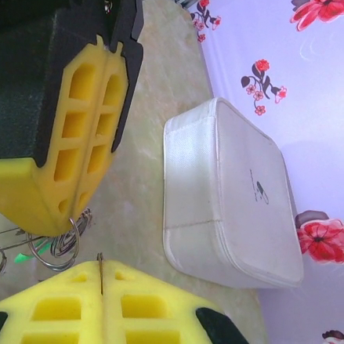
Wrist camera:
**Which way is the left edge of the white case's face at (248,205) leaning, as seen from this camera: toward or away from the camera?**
Toward the camera

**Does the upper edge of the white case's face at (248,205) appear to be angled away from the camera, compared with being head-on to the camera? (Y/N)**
Y

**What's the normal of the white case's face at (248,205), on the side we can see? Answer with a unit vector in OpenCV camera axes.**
[0.77, -0.27, -0.57]

